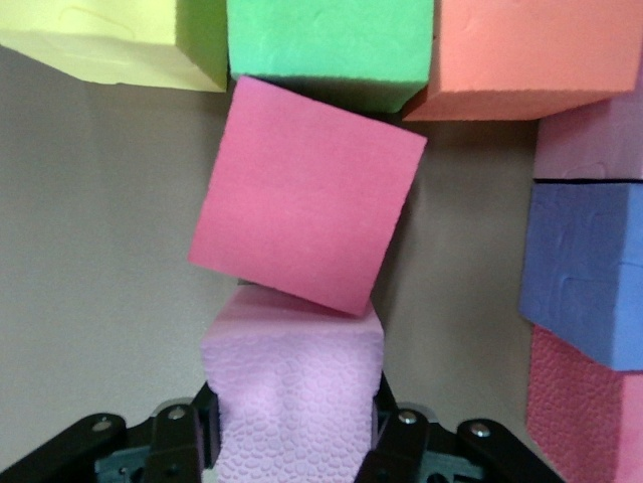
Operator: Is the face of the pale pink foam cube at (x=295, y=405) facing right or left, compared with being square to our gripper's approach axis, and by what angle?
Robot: 0°
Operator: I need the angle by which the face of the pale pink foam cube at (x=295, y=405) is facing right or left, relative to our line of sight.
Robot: Left by 4°
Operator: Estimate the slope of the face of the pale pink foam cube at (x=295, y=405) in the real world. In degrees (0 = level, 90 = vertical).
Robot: 1°
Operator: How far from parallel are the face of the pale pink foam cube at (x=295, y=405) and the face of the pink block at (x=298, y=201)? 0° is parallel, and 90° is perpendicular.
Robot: 2°
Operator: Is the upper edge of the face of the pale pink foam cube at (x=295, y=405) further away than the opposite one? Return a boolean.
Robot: False
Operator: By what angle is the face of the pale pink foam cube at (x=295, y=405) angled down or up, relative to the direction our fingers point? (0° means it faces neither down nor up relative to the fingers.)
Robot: Down by 3°
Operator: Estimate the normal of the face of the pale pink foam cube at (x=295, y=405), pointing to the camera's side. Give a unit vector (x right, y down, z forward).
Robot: [0.00, 0.12, -0.99]
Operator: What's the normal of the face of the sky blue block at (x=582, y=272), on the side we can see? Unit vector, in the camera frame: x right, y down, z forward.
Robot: [-1.00, -0.02, -0.01]
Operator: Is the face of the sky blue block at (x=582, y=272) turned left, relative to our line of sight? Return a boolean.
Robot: True
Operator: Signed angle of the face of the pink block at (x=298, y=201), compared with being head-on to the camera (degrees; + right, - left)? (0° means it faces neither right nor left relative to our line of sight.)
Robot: -5
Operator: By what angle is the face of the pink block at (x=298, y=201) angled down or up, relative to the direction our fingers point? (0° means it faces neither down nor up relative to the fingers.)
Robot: Down by 4°
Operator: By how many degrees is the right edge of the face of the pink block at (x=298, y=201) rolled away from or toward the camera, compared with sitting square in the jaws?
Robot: Toward by 1°
